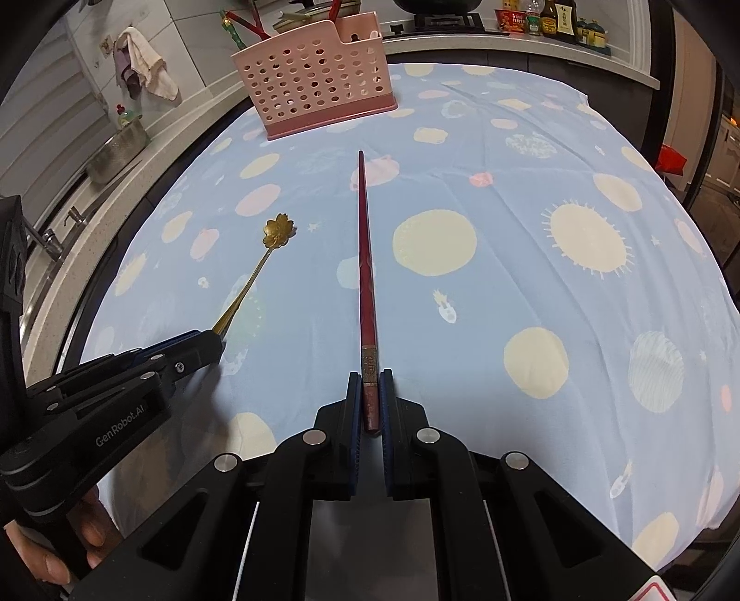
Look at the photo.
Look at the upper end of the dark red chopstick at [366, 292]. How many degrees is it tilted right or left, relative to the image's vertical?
left by 2°
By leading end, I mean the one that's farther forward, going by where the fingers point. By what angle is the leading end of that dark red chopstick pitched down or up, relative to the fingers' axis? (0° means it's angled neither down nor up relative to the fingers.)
up by 42°
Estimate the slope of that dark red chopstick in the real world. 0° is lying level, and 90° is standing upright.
1°
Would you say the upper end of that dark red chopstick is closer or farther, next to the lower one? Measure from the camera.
farther
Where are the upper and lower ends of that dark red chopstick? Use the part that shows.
[361, 150] and [373, 435]
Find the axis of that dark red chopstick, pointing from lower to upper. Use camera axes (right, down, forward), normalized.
x=-0.04, y=-0.82, z=0.57
